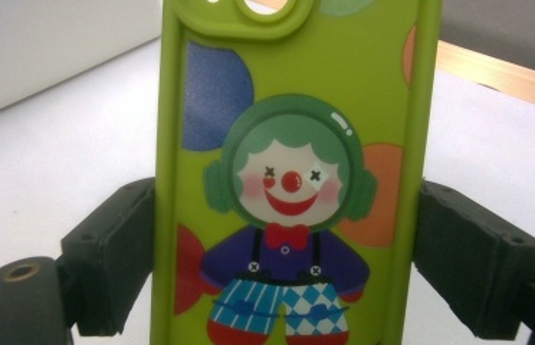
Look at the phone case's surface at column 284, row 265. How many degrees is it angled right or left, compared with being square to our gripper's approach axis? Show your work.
Normal (right, down, forward): (0.07, 0.16, -0.98)
Fingers: (-0.05, -0.31, 0.95)
Result: right by 1 degree
